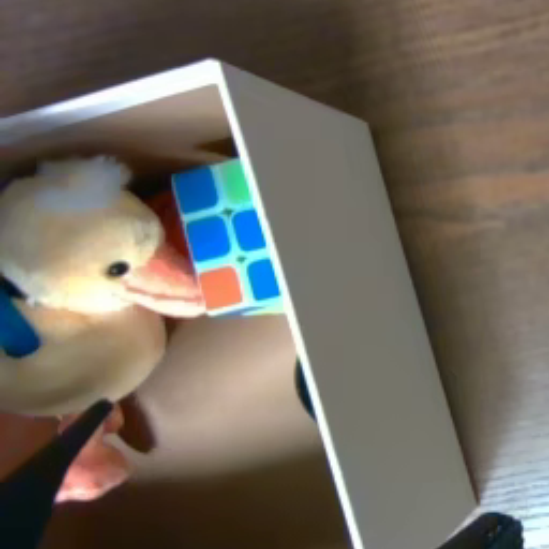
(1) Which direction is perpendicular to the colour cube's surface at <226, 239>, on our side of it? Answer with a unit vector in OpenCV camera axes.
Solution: [-0.48, -0.01, -0.88]
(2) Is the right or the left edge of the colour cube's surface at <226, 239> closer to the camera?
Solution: right
